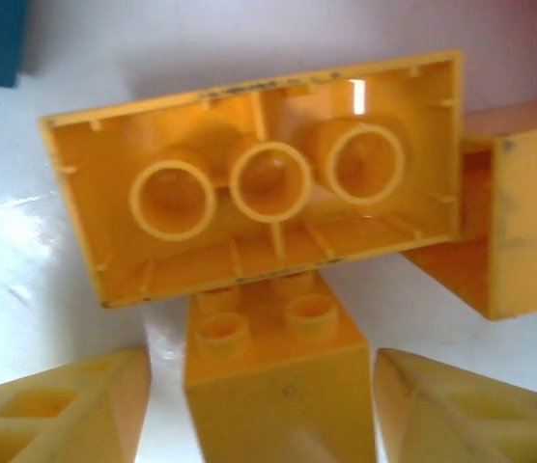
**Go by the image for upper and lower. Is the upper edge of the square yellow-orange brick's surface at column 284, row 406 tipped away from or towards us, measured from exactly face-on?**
Towards.

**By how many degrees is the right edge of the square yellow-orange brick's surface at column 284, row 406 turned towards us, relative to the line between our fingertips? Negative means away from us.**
-9

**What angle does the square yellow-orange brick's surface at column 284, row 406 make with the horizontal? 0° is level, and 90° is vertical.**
1°.

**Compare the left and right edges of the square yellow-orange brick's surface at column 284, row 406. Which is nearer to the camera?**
Left.

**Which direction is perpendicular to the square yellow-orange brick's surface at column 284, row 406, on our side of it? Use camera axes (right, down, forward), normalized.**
(0.17, 0.30, -0.94)

